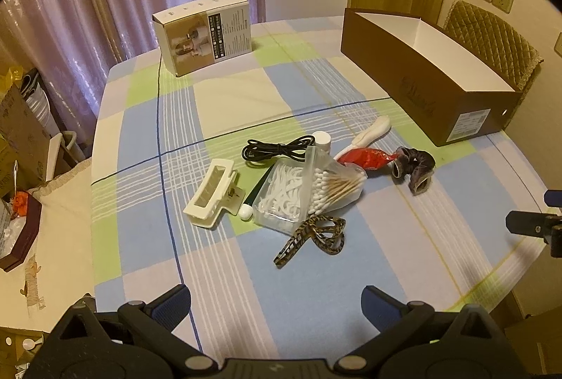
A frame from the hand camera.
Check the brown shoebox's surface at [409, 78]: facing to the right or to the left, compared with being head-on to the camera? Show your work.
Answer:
Normal (right, down, forward): x=-0.94, y=0.31, z=-0.16
Result: Left
